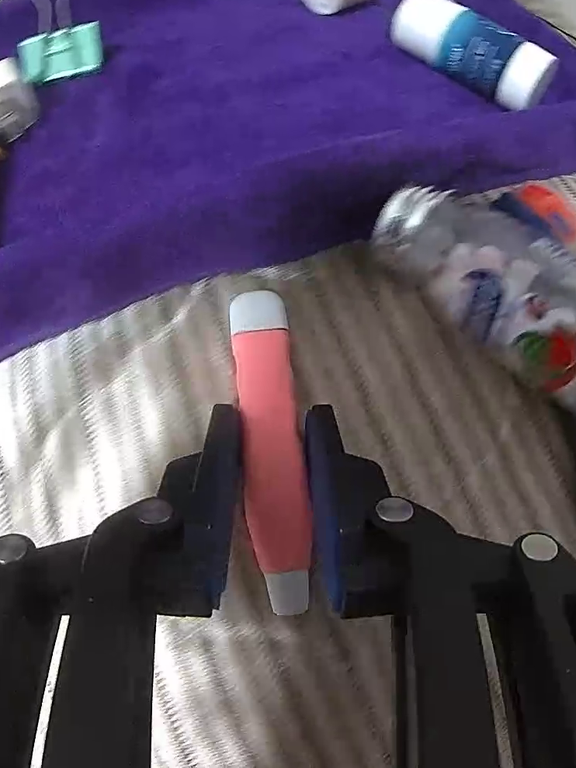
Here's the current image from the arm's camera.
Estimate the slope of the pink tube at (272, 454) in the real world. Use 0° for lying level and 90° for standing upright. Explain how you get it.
Ends: upper (254, 290); lower (291, 615)
Axis, lower to upper (right, down, forward): [-0.12, -0.95, 0.29]
Up: [0.03, -0.32, -0.95]
Result: 1 degree.
